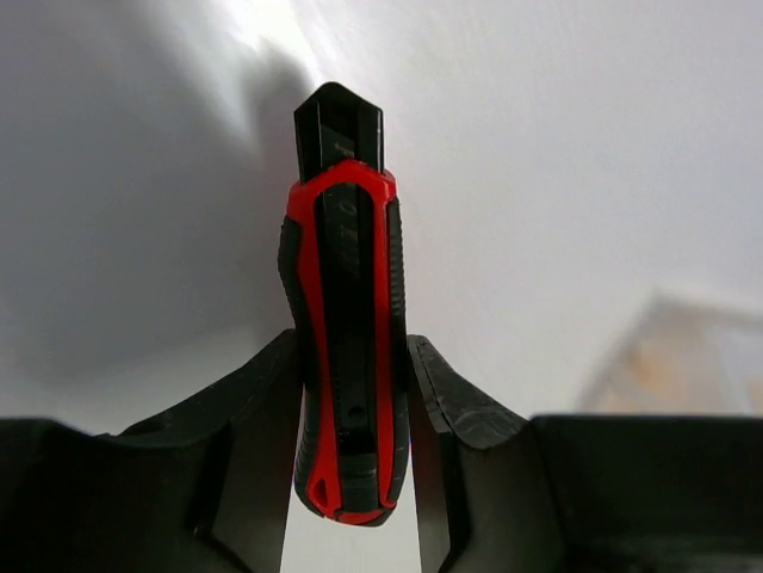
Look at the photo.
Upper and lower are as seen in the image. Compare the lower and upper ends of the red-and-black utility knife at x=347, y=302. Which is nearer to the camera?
the upper end
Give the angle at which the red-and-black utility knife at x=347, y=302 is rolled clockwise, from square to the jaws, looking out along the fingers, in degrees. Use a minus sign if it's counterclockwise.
-1
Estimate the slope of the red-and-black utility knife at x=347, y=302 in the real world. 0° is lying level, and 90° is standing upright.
10 degrees
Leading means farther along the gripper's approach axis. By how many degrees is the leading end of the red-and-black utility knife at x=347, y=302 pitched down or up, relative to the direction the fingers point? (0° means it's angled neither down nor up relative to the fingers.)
up by 62 degrees
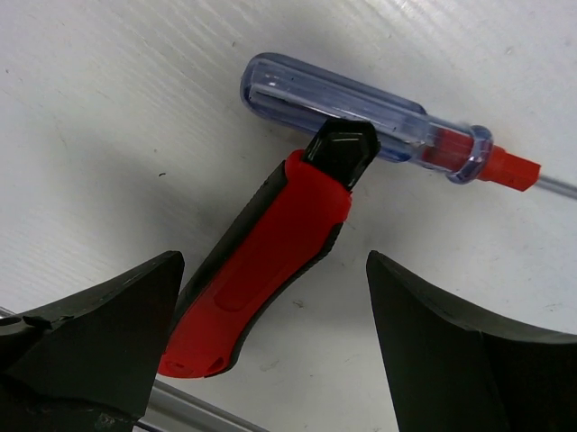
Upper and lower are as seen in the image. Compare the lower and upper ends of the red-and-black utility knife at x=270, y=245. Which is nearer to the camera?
the upper end
